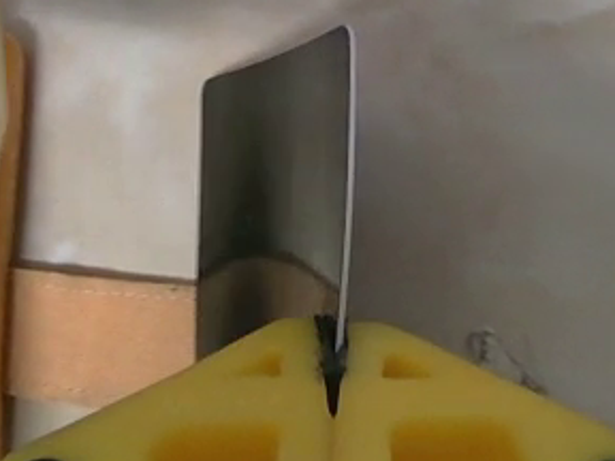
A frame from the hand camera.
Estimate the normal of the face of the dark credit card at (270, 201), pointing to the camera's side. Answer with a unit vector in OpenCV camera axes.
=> (-0.82, -0.01, -0.57)
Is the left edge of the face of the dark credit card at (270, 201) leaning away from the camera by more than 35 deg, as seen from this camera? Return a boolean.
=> True
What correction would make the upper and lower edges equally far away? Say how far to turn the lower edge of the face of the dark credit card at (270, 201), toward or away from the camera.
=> Turn it away from the camera by 3 deg
